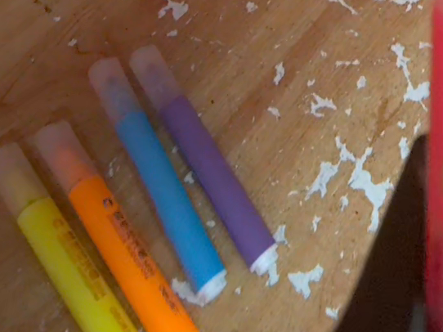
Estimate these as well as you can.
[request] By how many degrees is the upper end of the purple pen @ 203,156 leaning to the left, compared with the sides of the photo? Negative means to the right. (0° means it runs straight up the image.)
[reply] 31
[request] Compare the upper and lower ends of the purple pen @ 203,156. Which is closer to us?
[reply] lower
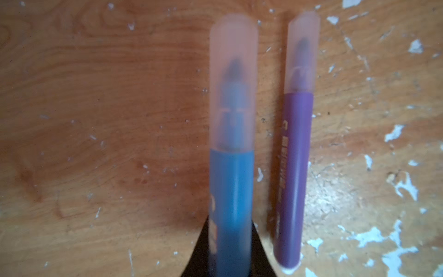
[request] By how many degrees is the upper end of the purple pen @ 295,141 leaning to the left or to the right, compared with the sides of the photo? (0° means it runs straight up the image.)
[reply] 4 deg right
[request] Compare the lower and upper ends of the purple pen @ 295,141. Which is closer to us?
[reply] upper
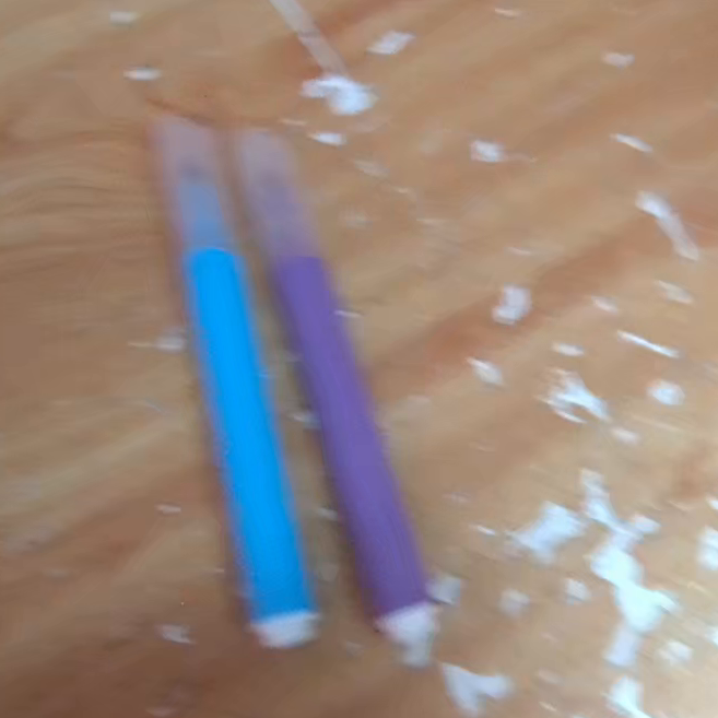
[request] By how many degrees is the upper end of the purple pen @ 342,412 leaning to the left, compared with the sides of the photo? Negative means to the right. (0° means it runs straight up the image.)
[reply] 17
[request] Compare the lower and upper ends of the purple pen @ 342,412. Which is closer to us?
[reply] lower
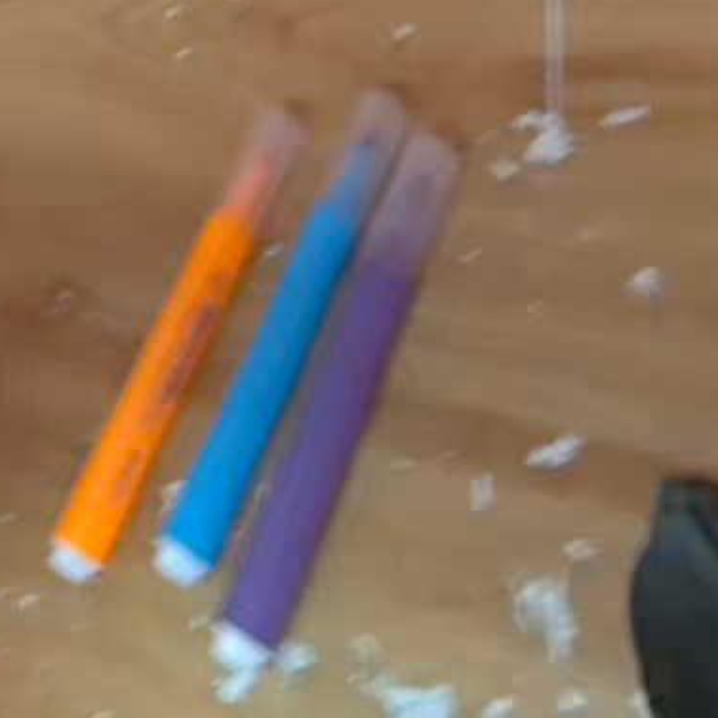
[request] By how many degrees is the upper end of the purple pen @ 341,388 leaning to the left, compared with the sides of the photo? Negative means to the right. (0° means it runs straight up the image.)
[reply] -21
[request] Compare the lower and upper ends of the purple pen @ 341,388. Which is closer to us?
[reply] lower
